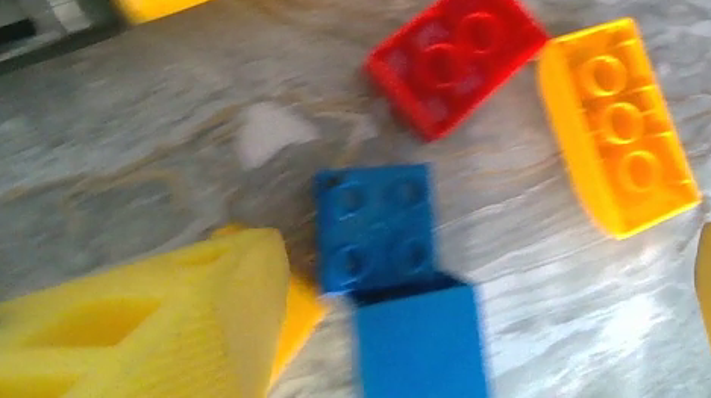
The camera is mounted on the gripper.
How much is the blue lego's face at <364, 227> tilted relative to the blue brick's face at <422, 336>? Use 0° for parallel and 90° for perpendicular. 4 degrees
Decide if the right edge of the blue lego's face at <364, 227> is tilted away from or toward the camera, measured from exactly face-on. Away
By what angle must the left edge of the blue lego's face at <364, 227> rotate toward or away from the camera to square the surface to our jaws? Turn it 22 degrees away from the camera
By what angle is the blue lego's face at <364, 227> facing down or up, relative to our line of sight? 1 degree up
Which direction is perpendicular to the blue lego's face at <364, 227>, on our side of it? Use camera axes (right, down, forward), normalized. [0.16, -0.06, -0.99]
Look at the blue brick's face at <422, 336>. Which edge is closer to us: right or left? Left
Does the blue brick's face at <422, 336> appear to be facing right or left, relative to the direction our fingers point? Right
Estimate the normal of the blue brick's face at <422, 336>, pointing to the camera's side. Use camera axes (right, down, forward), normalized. [0.12, -0.01, -0.99]
